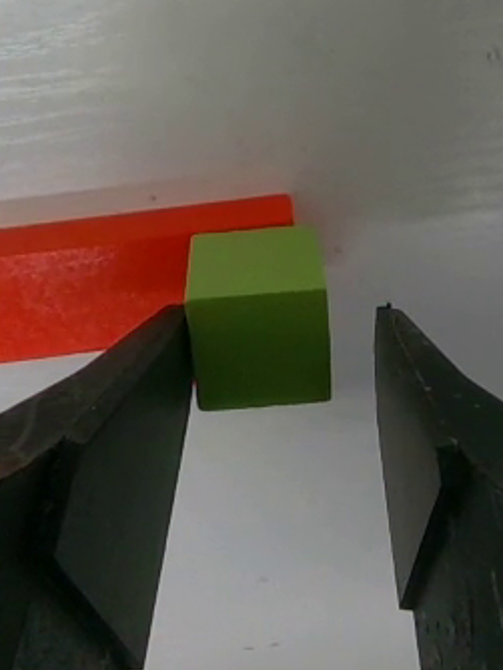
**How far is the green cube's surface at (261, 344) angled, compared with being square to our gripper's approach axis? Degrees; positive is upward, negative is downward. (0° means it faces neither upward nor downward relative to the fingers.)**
29

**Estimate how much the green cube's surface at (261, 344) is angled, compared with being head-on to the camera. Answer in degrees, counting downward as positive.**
30

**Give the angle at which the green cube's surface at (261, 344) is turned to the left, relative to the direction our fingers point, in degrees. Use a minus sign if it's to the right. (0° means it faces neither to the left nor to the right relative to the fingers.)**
-8

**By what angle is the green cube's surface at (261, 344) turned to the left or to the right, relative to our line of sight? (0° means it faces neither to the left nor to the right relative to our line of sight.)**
right by 4 deg

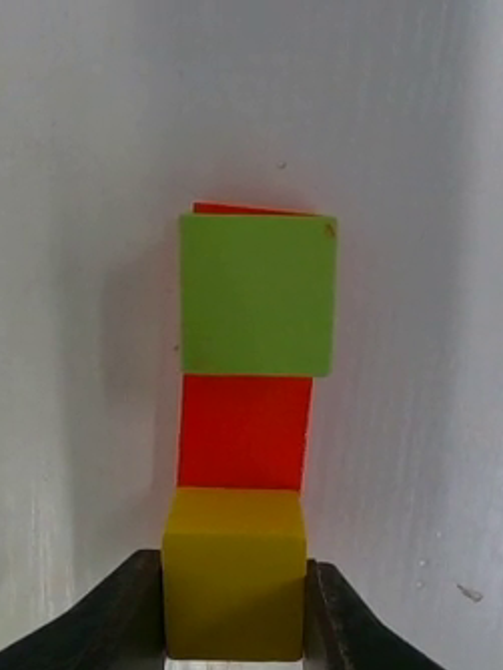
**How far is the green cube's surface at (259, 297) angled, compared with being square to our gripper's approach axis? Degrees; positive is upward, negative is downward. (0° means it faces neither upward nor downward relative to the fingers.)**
31

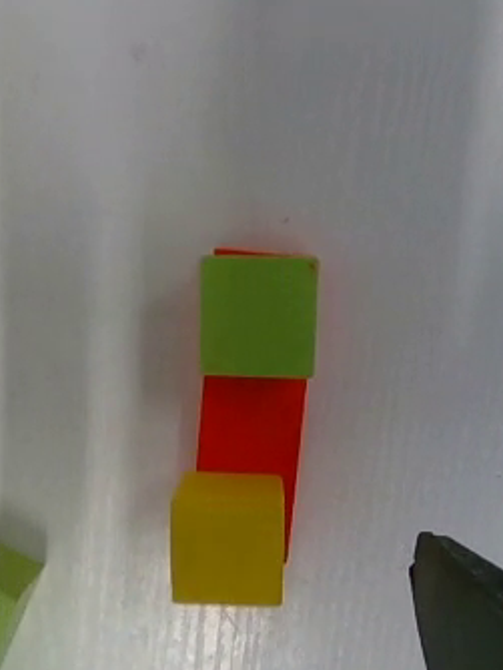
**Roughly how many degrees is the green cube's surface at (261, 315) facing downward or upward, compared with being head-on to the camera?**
down by 3 deg

